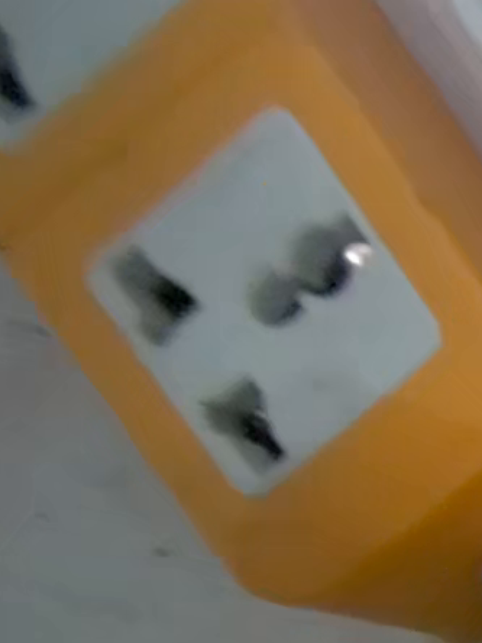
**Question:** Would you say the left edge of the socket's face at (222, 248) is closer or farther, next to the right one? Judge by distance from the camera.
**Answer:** farther

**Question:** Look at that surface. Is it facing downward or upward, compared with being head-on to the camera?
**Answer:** upward

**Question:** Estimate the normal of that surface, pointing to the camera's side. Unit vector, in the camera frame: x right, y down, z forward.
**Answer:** (-0.68, -0.26, -0.68)

